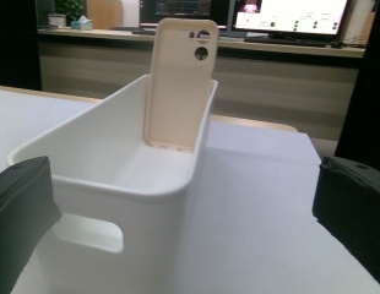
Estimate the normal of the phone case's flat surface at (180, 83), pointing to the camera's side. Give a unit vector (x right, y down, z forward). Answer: (-0.09, 0.14, -0.99)
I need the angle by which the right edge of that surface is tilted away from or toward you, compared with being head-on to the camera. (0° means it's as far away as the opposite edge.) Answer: 7 deg toward
